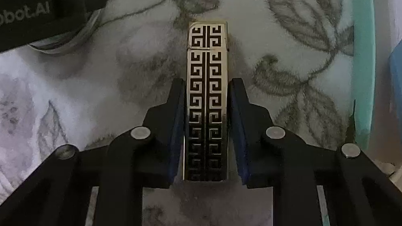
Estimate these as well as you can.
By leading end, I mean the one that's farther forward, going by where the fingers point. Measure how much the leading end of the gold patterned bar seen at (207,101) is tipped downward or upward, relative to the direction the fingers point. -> 49° up
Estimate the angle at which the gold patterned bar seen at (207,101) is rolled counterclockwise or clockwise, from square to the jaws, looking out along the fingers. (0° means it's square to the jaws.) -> 1° CW
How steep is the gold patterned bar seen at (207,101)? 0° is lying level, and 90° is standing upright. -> 1°
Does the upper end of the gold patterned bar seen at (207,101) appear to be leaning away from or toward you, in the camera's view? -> away
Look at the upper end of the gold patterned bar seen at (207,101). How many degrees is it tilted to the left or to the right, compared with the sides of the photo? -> 0°
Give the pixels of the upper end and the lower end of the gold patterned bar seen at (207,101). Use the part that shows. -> (207,21) and (206,181)
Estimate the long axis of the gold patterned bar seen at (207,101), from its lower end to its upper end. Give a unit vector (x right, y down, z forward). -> [0.01, -1.00, 0.08]
